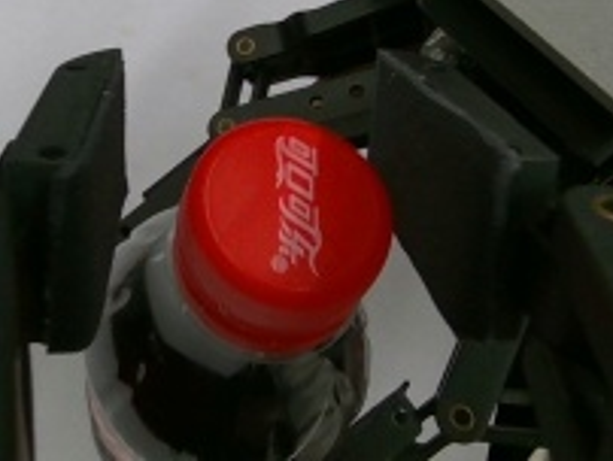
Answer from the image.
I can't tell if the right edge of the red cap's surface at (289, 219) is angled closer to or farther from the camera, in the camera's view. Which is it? farther
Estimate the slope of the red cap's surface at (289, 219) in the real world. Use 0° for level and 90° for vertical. 2°
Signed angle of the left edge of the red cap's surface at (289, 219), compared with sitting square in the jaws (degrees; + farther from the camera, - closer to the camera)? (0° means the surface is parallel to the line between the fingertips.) -9
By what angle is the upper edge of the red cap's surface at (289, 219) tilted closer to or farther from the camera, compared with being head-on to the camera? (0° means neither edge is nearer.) 25° farther
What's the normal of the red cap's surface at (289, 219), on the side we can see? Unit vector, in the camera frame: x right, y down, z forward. (0.29, -0.39, -0.87)
